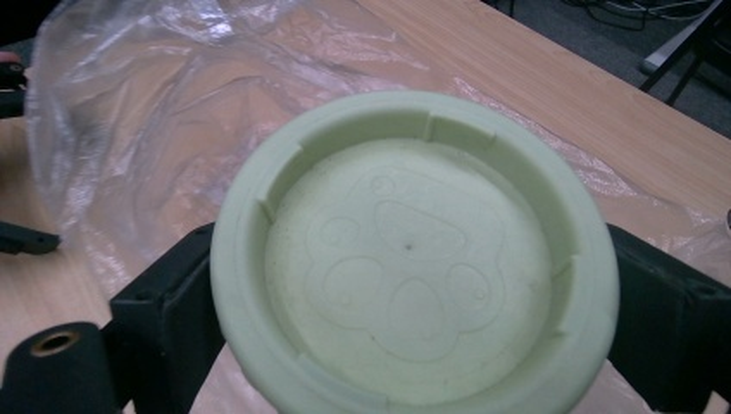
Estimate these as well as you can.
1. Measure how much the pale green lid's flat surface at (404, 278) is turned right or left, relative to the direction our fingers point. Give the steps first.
Normal (right, down, forward): (0.01, -0.44, -0.90)
Fingers: (-0.01, -0.31, 0.95)
Result: 0 degrees
